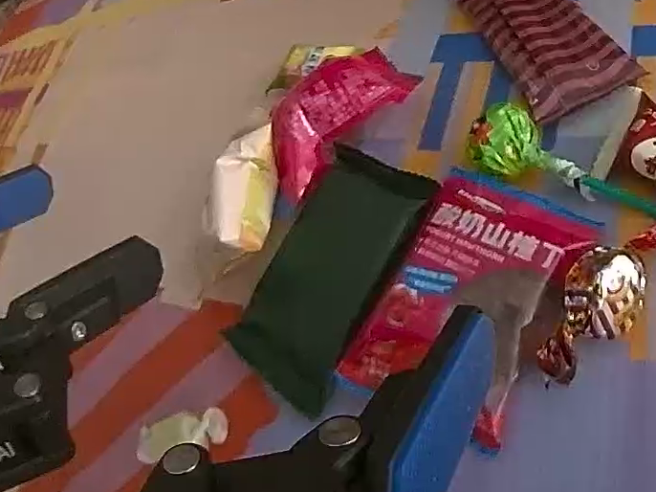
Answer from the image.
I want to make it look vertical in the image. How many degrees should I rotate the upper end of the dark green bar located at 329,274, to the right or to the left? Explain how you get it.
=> Ends: upper 398,156; lower 268,394
Result: Turn it to the left by 29°.
